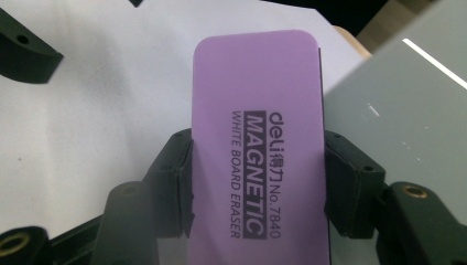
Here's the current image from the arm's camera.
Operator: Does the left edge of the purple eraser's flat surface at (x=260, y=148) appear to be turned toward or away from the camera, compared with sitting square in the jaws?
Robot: away
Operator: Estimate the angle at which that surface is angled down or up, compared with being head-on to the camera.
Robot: 5° up
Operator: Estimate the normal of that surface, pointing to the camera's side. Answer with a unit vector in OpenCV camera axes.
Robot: (-0.15, -0.15, -0.98)
